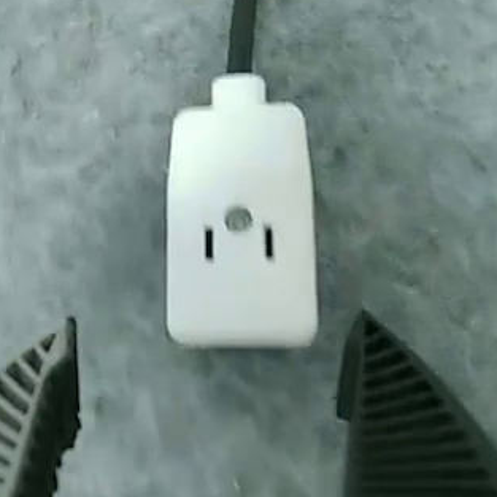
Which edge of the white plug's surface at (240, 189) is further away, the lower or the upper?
Upper
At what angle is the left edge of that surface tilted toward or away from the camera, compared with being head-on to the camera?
3 deg away
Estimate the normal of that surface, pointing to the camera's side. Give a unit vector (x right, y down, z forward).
(-0.04, -0.14, -0.99)
